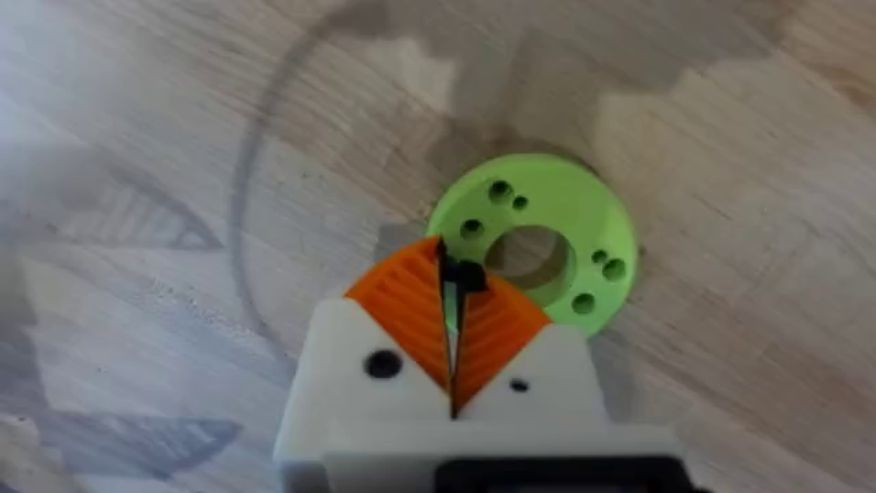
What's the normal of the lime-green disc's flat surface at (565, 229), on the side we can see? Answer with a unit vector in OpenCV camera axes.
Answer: (-0.01, 0.41, -0.91)
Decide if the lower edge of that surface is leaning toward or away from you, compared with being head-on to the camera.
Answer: away
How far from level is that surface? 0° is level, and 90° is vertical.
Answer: 3 deg
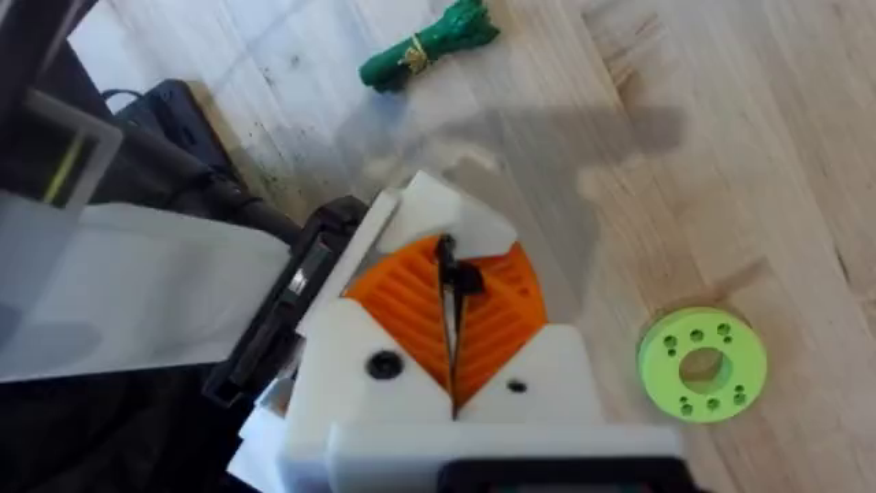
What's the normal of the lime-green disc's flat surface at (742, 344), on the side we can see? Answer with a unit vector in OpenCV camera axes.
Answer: (-0.13, 0.21, -0.97)
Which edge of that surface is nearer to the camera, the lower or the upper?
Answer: upper
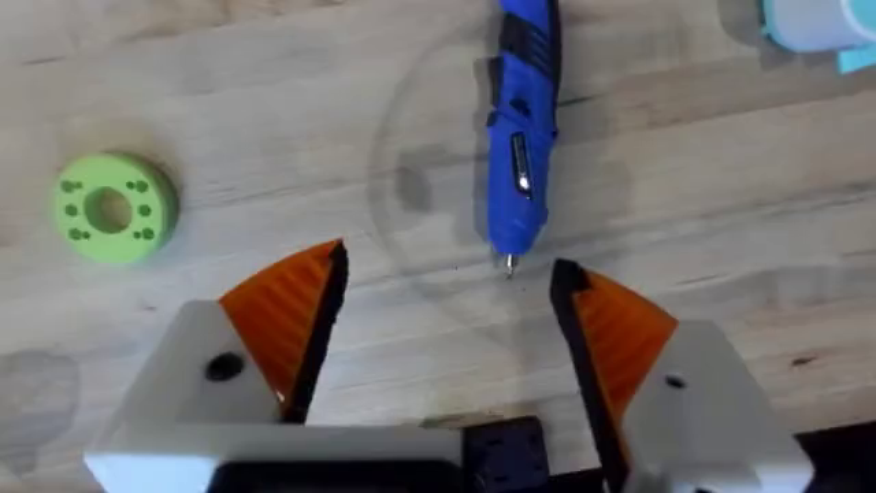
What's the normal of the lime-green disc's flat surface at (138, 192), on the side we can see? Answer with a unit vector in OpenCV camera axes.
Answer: (0.00, 0.24, -0.97)
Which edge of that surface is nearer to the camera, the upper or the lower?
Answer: upper
